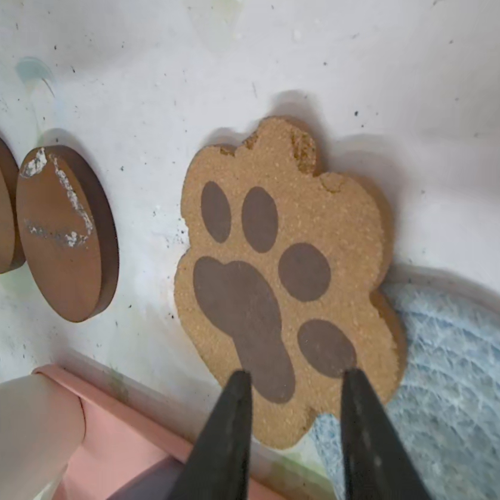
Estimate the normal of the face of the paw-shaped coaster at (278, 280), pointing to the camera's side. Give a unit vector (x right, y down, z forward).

[-0.68, 0.29, -0.68]

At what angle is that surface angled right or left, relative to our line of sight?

Left by 42°

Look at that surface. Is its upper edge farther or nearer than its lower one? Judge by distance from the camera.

Nearer

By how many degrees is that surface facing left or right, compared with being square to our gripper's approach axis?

Left by 37°

